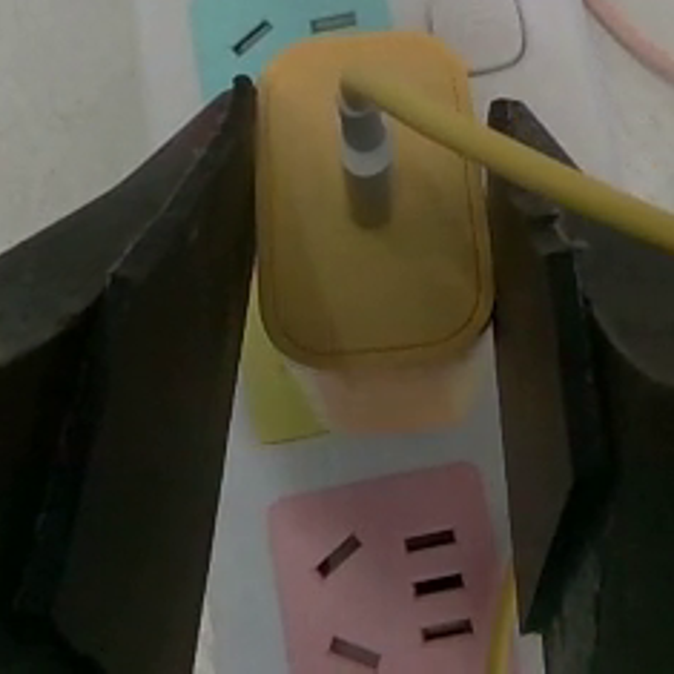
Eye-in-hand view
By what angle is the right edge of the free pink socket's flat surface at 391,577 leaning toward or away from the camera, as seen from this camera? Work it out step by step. Normal (right, down, forward): x=-0.15, y=0.05, z=-0.99
Result: 6° toward
